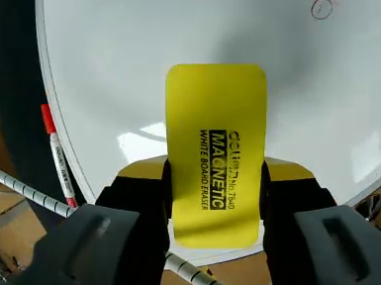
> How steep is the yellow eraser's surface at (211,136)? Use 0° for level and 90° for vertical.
9 degrees
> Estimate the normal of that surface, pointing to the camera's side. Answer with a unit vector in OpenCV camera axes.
x=-0.07, y=0.14, z=-0.99
